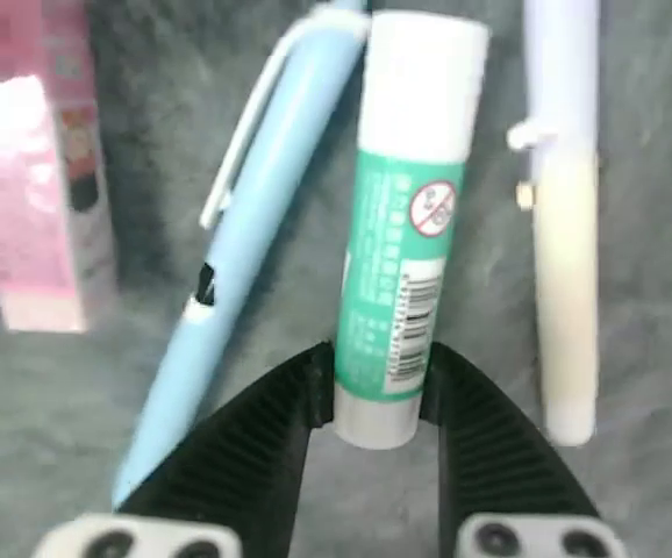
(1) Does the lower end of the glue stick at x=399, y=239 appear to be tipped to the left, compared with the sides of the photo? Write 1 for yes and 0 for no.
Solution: 1
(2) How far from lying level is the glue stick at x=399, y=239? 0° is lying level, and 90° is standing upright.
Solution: 3°
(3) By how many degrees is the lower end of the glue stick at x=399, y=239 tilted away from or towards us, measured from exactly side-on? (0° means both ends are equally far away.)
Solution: 19° away
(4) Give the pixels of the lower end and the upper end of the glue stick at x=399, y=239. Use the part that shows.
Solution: x=367, y=448 and x=433, y=14
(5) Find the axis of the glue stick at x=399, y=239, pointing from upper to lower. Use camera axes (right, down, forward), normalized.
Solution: x=-0.10, y=0.93, z=0.36
